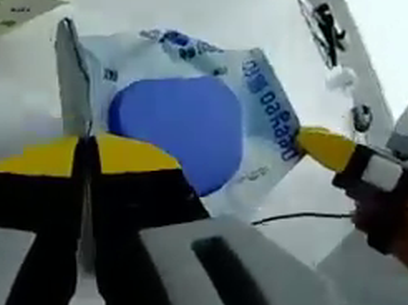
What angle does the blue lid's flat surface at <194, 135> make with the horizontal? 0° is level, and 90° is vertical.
12 degrees
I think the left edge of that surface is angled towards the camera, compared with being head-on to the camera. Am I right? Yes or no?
yes
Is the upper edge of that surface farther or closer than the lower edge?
farther
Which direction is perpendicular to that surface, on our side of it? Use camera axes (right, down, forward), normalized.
[0.72, -0.18, -0.67]
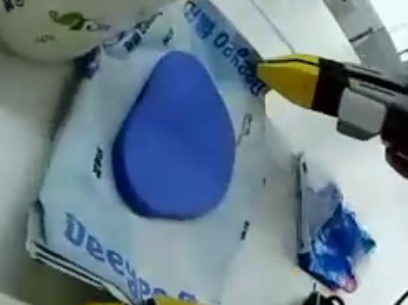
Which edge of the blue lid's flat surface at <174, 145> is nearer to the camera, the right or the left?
the left edge
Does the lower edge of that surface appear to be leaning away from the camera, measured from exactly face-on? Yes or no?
no
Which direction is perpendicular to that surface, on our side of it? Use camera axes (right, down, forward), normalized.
[0.74, -0.31, -0.60]
